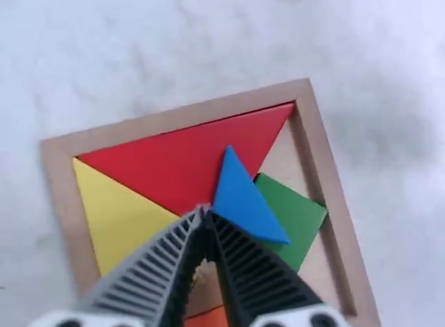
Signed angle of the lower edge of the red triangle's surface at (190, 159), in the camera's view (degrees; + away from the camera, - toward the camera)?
-7

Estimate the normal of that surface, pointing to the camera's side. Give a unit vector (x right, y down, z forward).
(0.14, -0.11, -0.98)

